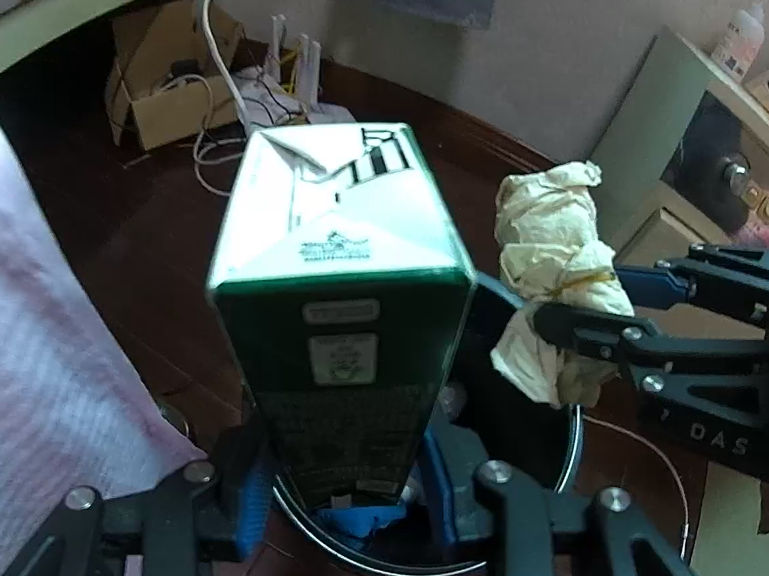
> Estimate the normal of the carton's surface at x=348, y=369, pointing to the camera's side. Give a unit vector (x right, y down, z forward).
(0.09, 0.71, -0.70)
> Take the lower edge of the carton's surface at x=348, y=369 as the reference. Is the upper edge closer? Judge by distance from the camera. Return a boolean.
true
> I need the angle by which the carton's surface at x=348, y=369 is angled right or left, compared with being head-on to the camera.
3° right
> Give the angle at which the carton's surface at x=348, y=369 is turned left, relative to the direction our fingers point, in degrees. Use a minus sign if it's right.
-1
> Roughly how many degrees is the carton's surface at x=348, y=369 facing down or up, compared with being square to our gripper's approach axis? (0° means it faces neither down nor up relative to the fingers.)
30° down
